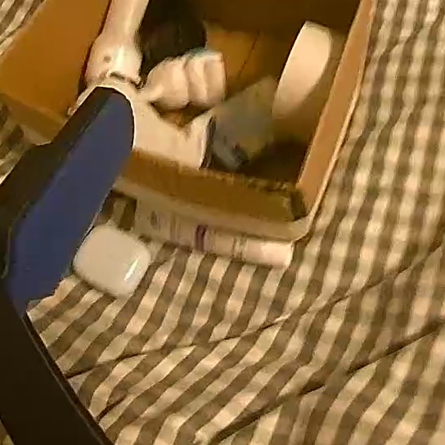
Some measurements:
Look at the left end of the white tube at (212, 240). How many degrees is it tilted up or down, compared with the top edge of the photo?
Up by 14 degrees

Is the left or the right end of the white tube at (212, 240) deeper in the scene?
Left

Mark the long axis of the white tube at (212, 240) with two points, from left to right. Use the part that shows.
(133, 217) and (292, 258)

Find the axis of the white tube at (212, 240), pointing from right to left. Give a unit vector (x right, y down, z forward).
[-0.91, -0.20, 0.36]

